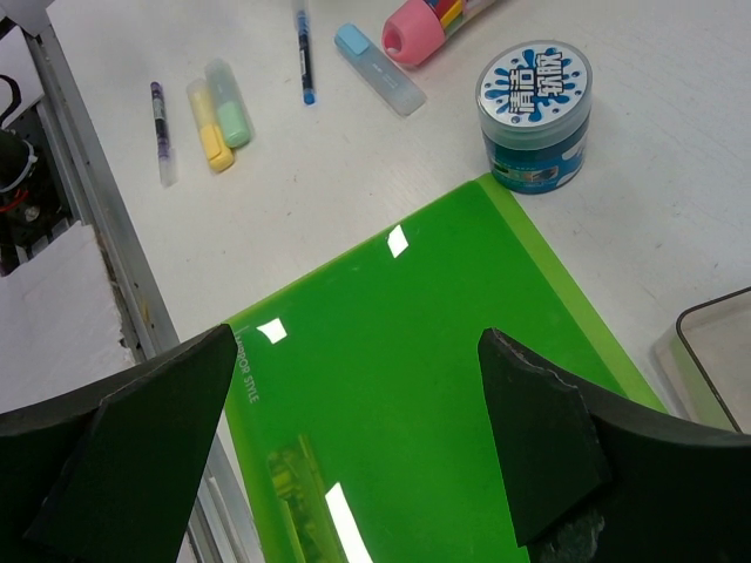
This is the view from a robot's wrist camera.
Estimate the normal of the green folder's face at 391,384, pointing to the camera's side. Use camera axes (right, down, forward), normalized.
(-0.32, -0.35, -0.88)
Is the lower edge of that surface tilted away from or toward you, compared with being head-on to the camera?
toward
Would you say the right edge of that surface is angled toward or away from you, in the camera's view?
toward
